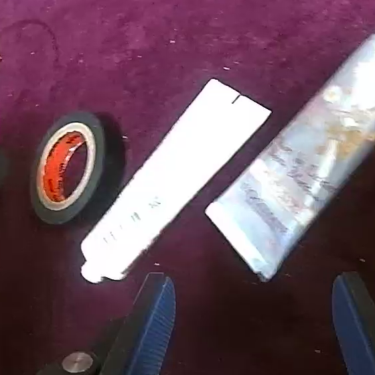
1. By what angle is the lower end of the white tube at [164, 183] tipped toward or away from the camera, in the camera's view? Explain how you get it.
Ends: lower [86, 279]; upper [246, 90]
Axis, upper to lower (right, down, forward): x=-0.65, y=0.75, z=0.08
Result: 7° away.
